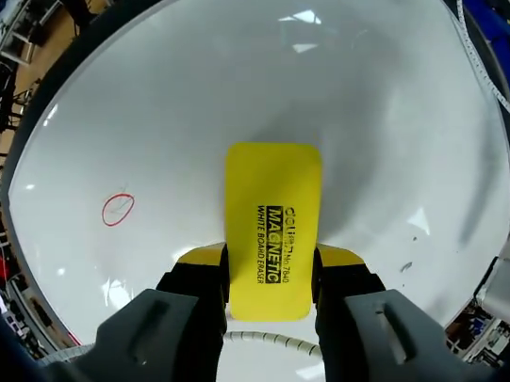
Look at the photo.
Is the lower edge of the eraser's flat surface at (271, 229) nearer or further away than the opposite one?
further away

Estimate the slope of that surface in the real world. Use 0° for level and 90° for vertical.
1°

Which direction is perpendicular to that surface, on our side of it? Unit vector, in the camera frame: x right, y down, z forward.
[-0.05, 0.12, -0.99]

